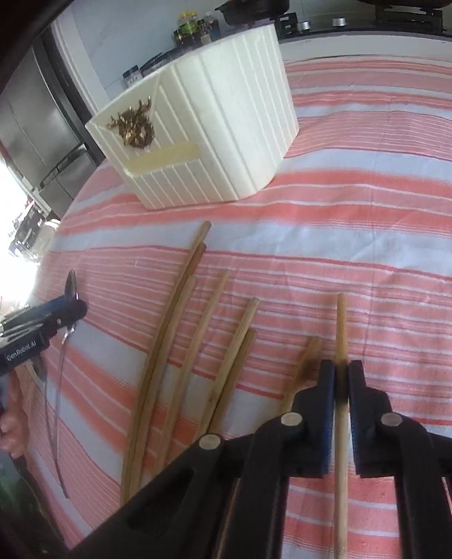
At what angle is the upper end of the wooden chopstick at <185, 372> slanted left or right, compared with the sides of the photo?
19 deg right.
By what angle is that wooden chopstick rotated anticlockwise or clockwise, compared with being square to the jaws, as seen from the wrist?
20 deg clockwise.
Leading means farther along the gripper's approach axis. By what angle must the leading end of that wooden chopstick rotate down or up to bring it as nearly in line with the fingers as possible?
Turn it 52 deg down.
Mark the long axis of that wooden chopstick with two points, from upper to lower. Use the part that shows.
<227, 271> and <158, 476>
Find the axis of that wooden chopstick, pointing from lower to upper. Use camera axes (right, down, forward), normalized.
[0.42, -0.86, 0.28]
